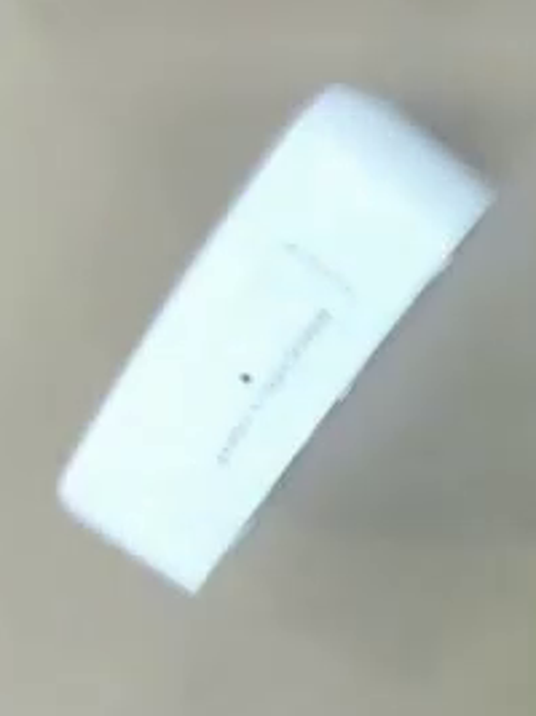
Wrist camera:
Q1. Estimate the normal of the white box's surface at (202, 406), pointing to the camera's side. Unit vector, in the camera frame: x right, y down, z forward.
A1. [-0.29, 0.23, -0.93]

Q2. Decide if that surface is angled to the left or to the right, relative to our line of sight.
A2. left

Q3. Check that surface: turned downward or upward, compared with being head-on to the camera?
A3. down

